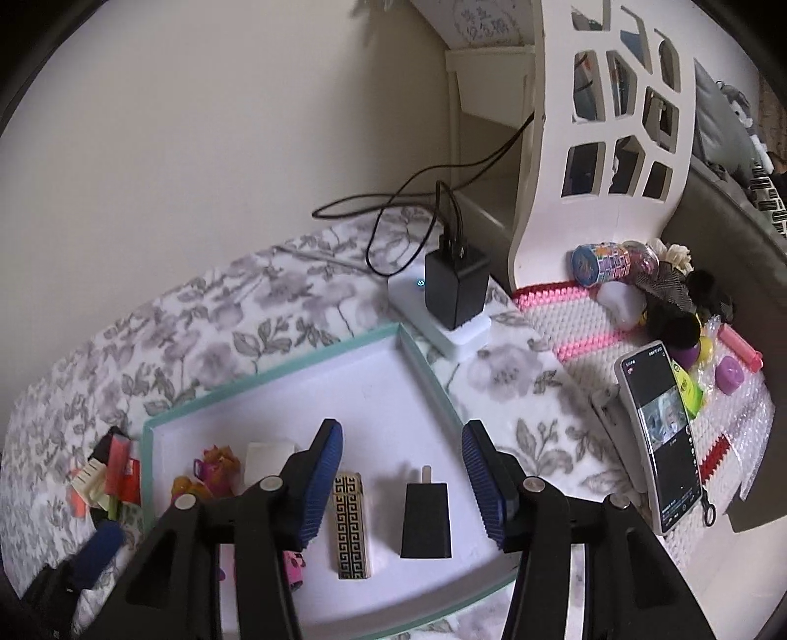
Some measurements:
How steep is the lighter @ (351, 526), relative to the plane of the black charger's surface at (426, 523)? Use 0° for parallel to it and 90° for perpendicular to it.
4 degrees
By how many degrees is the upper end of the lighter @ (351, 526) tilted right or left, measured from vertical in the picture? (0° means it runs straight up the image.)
Left by 5 degrees
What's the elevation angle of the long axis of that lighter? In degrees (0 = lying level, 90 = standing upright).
0 degrees
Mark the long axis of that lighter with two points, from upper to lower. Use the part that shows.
(347, 472) and (356, 579)
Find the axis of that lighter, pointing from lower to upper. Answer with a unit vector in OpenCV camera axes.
(-0.10, -0.73, 0.68)
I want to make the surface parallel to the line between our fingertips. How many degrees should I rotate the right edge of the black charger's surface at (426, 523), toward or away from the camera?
Turn it away from the camera by 4 degrees
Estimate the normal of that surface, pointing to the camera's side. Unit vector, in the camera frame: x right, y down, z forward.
(-0.08, -0.72, -0.69)
